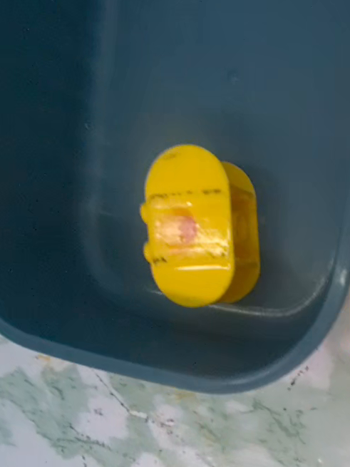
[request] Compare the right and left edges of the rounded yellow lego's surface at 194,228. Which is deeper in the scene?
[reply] left
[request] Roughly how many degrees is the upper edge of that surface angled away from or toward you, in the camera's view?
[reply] away by 5°
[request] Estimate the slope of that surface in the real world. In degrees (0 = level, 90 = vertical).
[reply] 1°
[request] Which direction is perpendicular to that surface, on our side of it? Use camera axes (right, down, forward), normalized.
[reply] x=-0.49, y=-0.07, z=-0.87
